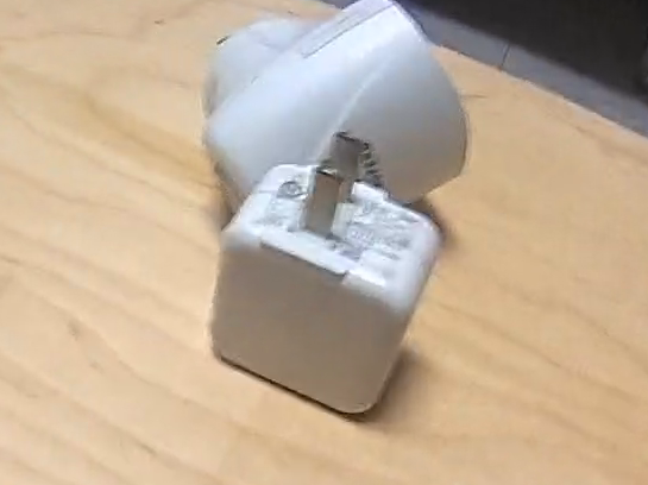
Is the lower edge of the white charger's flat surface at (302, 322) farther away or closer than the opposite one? Farther away.
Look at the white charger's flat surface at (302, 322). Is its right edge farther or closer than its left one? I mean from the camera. Closer.
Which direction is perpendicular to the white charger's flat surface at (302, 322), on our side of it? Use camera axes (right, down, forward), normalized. x=-0.31, y=0.56, z=-0.77
